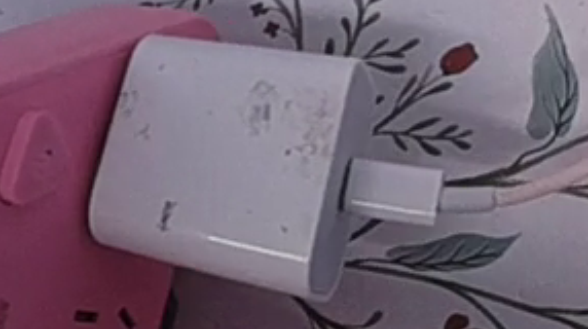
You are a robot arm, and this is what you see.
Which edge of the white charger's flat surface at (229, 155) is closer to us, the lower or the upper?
lower
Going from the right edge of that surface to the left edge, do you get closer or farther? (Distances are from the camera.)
farther
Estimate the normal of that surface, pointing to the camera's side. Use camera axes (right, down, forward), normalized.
[-0.18, -0.21, -0.96]
